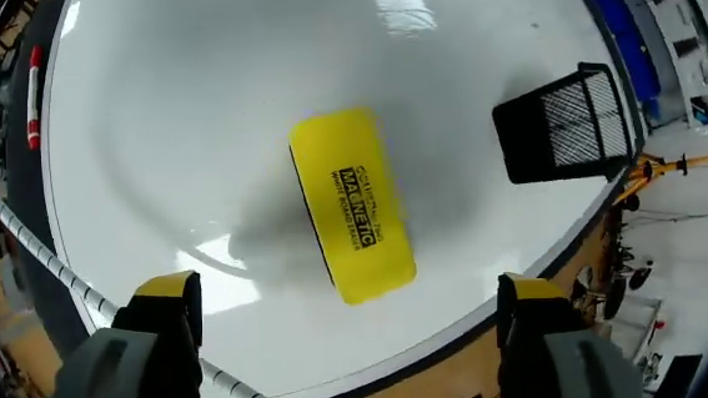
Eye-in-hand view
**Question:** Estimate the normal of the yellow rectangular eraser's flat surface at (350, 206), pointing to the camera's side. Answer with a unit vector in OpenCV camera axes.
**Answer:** x=0.22, y=0.00, z=-0.98

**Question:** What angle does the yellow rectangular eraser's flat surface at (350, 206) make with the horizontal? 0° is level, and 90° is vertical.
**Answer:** 2 degrees

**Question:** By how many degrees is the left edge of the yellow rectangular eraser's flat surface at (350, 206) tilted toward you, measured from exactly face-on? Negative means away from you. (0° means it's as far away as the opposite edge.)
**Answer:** 12

